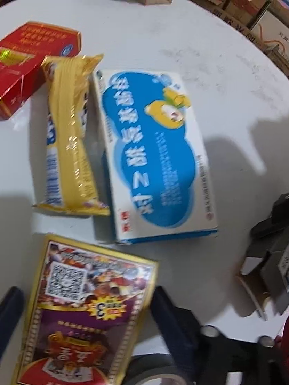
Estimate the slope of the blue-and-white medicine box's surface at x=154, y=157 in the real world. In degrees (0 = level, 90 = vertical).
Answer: 2 degrees.
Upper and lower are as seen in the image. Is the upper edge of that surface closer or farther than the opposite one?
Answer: Farther.
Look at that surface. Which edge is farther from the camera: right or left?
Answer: The right edge.
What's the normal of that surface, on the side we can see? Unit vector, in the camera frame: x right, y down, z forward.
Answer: [0.28, -0.19, -0.94]
